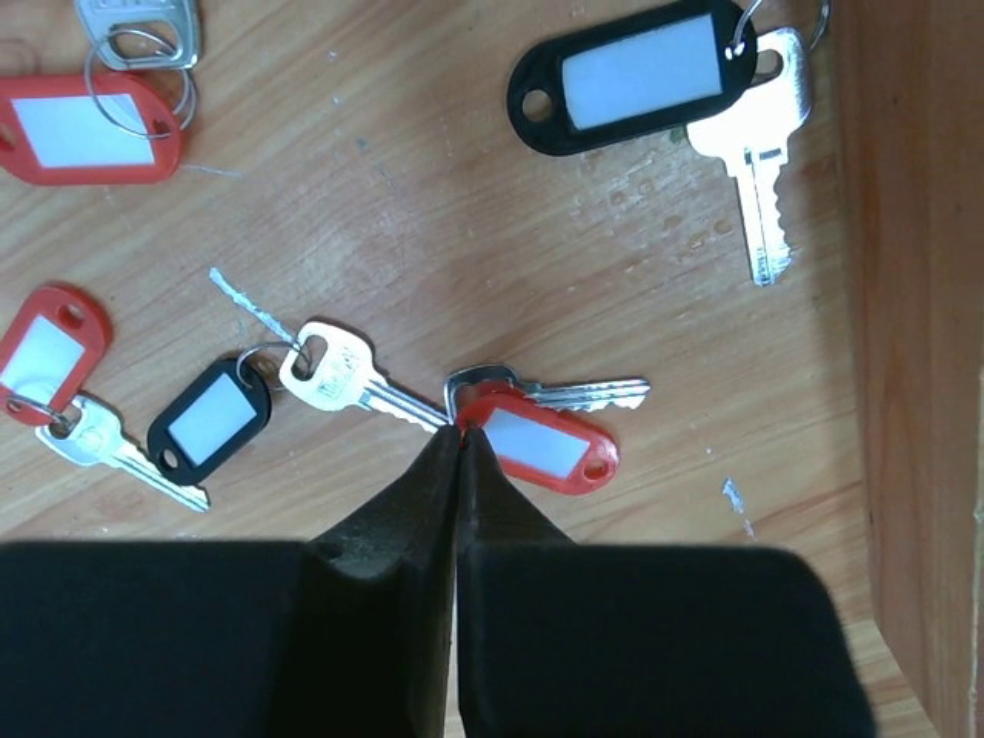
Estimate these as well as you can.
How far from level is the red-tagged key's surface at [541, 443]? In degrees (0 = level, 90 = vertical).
7°
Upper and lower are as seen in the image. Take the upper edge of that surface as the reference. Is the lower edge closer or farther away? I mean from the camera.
Farther away
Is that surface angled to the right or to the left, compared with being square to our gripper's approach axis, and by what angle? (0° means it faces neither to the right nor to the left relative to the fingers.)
To the right by 3°
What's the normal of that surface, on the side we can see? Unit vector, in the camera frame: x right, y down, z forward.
[0.06, 0.45, -0.89]
